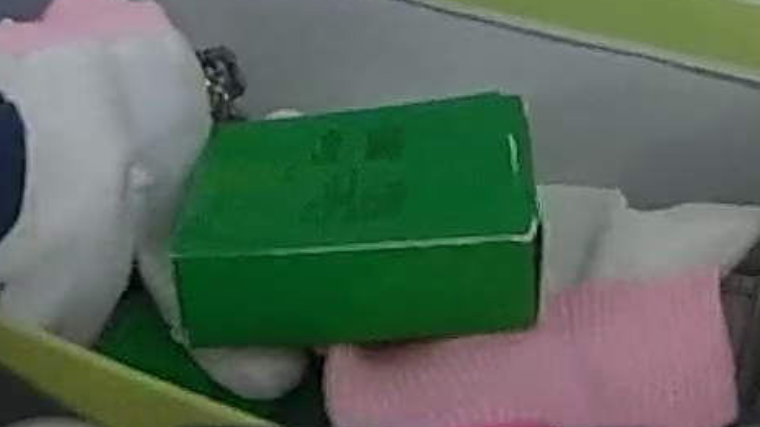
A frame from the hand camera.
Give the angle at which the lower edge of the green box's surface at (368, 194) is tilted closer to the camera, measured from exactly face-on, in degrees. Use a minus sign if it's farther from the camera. 58
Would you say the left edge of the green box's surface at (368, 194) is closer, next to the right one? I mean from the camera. no
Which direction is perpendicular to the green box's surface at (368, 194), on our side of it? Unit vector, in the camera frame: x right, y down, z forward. [-0.12, -0.83, -0.54]
